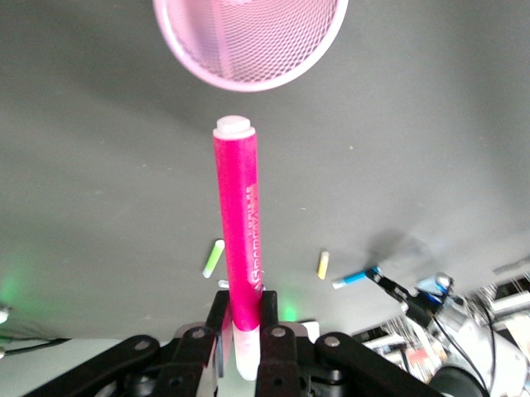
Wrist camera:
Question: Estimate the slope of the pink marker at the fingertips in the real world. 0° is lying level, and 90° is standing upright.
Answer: 26°

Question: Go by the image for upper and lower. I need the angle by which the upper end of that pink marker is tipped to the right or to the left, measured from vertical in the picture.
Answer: left by 4°

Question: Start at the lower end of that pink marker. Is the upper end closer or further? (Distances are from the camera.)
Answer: closer

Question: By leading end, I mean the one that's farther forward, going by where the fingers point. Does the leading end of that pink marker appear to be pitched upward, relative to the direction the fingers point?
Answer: nope

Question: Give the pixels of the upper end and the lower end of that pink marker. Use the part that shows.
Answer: (232, 116) and (249, 380)

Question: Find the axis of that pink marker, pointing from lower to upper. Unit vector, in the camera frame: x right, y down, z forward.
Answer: (-0.01, -0.87, -0.48)

